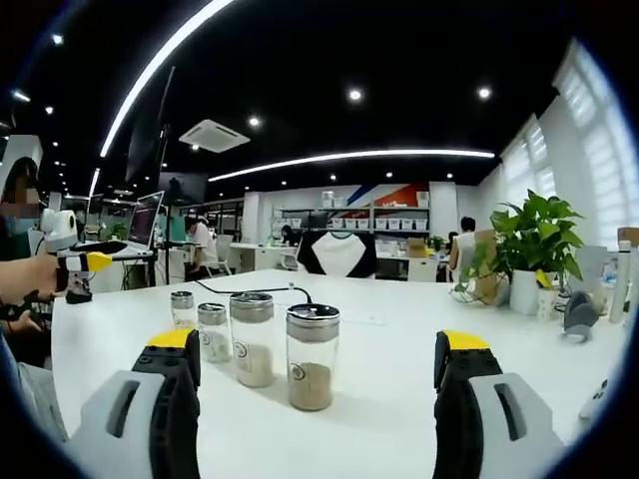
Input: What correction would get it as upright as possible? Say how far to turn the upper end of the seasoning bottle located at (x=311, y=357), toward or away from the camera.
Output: turn it toward the camera by 1 degree
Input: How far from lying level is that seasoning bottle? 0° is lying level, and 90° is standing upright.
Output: 89 degrees
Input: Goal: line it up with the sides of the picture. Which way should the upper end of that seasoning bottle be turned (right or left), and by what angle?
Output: turn it left by 1 degree
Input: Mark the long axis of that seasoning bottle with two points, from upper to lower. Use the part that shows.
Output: (x=312, y=303) and (x=310, y=410)
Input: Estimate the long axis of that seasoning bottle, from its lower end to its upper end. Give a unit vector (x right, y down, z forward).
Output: x=0.03, y=-1.00, z=0.02
